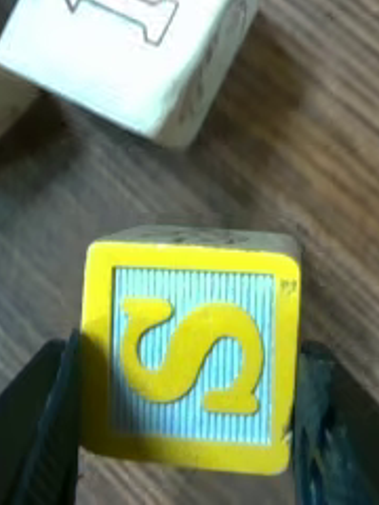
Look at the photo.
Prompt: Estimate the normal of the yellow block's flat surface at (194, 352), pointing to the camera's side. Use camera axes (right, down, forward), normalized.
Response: (-0.13, 0.13, -0.98)

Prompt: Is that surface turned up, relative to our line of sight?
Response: no

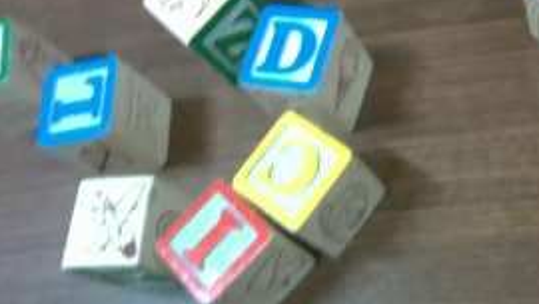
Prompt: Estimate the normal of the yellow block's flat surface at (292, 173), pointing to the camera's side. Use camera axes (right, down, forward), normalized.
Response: (-0.45, -0.40, -0.79)

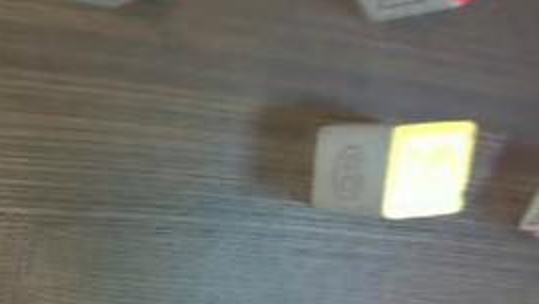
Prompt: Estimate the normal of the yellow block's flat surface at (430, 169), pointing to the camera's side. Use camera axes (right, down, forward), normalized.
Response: (0.59, 0.11, -0.80)

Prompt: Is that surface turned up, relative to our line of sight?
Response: no

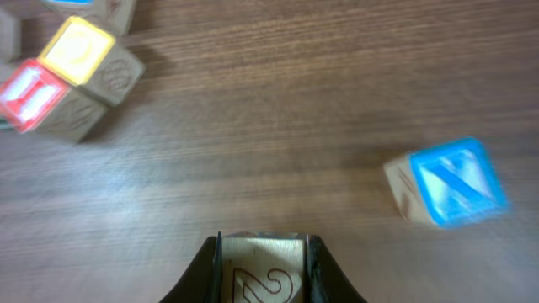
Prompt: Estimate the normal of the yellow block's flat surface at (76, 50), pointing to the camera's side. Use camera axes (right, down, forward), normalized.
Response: (-0.06, -0.17, -0.98)

